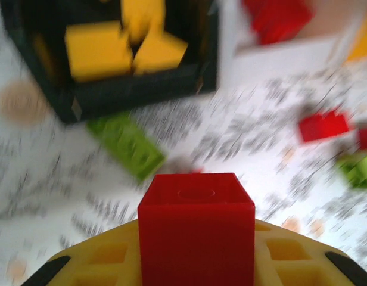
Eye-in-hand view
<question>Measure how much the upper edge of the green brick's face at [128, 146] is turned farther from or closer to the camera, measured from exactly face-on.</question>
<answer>3 degrees farther.</answer>
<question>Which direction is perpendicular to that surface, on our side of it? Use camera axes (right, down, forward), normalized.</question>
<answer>(0.08, -0.07, -0.99)</answer>
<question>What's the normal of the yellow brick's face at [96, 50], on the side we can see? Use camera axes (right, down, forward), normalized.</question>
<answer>(0.16, -0.12, -0.98)</answer>
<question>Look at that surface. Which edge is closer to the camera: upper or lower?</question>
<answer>Lower.</answer>
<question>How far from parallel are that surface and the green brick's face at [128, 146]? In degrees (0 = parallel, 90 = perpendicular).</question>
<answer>5 degrees.</answer>
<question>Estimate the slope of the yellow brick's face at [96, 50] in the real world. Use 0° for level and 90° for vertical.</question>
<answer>2 degrees.</answer>
